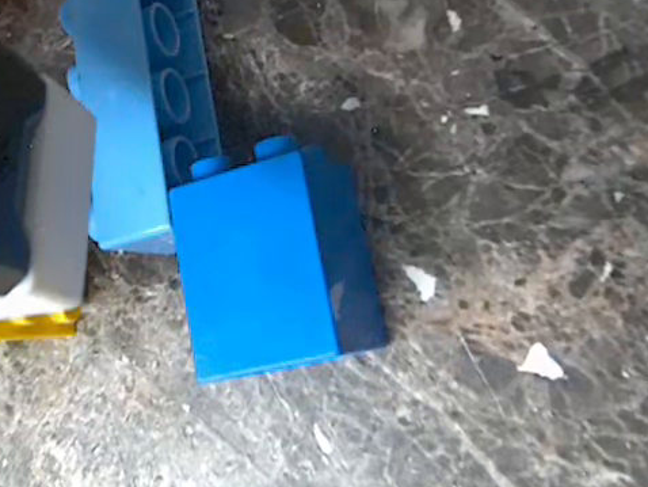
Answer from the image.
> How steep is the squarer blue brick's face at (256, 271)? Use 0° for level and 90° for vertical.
0 degrees.
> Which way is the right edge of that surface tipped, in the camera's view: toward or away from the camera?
Toward.
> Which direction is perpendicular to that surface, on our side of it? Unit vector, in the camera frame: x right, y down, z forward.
x=-0.35, y=-0.03, z=-0.93
